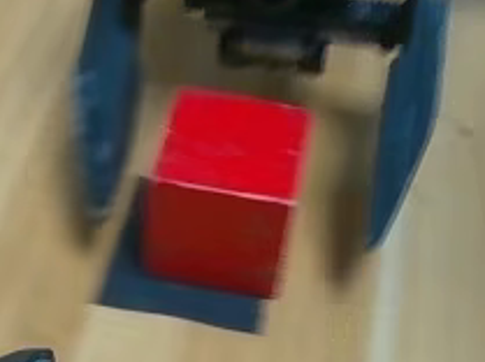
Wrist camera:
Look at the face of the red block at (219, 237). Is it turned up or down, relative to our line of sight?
down

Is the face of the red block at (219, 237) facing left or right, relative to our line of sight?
left

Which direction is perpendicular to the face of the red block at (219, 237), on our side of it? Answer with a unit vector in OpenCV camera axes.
[-0.17, 0.64, -0.75]

